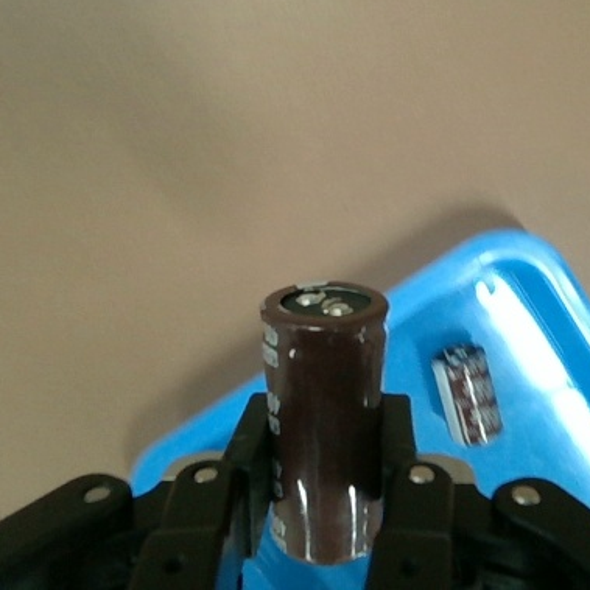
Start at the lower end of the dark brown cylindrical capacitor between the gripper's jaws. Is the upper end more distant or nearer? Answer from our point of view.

Nearer

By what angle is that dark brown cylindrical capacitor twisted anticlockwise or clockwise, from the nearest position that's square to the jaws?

0°

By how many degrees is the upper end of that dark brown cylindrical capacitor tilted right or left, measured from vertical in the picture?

Left by 3°

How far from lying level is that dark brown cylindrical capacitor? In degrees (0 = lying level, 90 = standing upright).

6°

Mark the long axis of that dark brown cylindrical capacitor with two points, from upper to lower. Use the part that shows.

(317, 282) and (330, 563)

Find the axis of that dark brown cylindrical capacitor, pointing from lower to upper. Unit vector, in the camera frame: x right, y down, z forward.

[-0.06, -0.94, -0.34]

